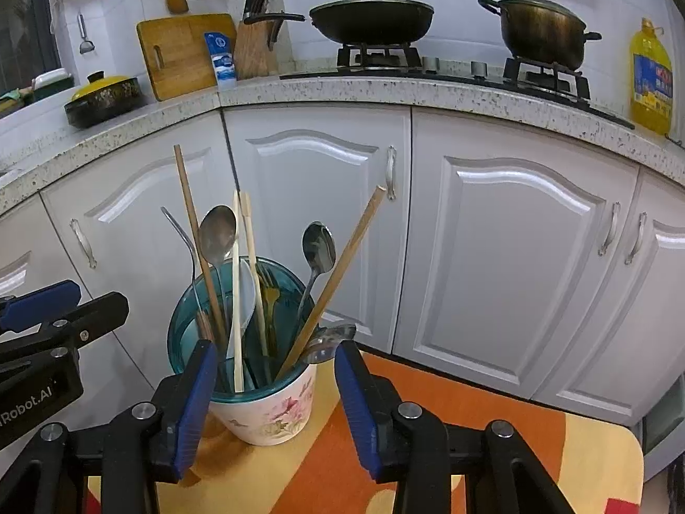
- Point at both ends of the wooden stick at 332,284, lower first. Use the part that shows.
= 279,379 and 381,186
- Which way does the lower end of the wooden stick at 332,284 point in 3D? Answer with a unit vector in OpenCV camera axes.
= (-0.41, 0.81, 0.42)
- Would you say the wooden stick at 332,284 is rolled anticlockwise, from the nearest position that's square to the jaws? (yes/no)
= no
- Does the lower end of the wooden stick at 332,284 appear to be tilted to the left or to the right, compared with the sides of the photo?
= to the left
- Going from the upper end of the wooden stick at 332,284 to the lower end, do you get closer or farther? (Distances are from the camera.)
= farther
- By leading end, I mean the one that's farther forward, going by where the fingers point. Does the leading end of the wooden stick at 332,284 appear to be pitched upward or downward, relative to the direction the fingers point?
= downward
